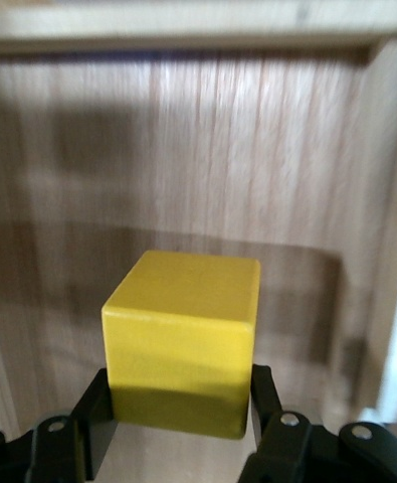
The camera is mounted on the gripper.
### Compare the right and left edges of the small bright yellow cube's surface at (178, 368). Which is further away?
Left

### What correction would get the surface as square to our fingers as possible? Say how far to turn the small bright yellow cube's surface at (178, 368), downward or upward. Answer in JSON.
{"turn": "up", "degrees": 14}

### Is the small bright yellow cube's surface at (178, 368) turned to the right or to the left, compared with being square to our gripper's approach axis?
Left

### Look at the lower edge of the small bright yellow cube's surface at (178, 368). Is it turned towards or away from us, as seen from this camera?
Away

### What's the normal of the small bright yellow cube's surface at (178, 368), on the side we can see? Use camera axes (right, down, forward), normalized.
[-0.16, 0.34, -0.93]

